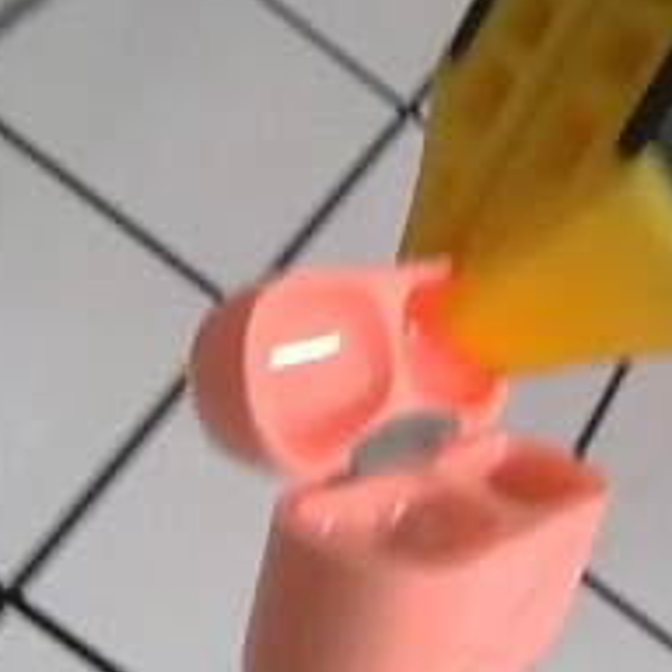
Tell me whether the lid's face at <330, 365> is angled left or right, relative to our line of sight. Right.
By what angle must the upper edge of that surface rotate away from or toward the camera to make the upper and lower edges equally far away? 0°.
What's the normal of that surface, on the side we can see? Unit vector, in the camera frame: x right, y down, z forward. [0.82, -0.01, -0.58]
